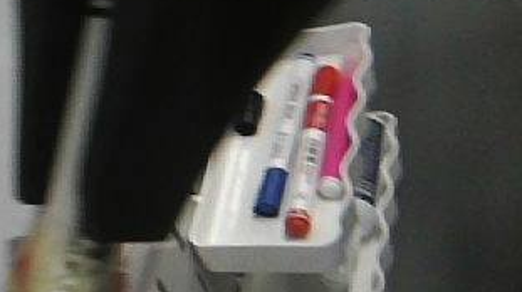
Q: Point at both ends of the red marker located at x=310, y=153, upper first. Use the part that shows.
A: x=327, y=66 and x=293, y=238
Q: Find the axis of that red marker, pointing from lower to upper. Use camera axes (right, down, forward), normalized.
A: [0.16, -0.70, 0.69]
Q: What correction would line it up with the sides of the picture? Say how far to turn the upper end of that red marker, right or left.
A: turn it 11 degrees left
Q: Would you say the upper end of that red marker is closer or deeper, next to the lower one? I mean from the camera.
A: deeper
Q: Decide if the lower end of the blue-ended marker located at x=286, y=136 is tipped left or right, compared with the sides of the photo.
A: left
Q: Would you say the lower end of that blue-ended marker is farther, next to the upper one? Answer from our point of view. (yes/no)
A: no
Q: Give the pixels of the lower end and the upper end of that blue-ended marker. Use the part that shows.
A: x=265, y=217 and x=307, y=52
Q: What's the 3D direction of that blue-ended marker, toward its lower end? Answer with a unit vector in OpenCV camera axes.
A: [-0.17, 0.69, -0.70]
